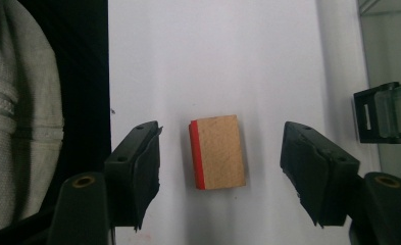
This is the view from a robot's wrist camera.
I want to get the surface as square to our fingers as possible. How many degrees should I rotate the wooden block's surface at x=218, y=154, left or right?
Turn it right by 4°.
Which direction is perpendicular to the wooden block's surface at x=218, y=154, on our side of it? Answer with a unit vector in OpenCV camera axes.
(-0.07, -0.04, -1.00)
